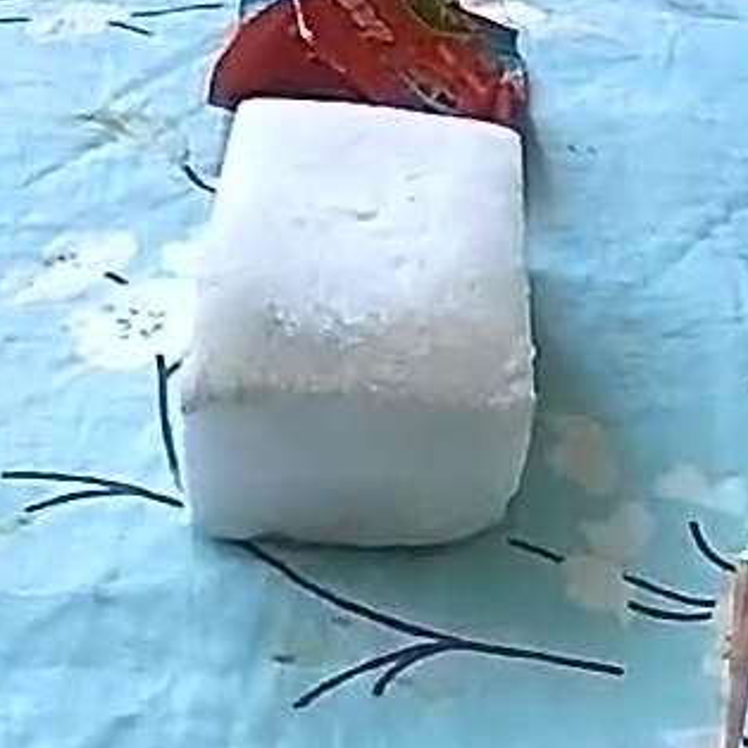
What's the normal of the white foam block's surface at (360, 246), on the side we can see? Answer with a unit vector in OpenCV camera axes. (0.07, -0.78, -0.62)
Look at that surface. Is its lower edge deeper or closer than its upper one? closer
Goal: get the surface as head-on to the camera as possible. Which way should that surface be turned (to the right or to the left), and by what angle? turn it 8 deg to the left
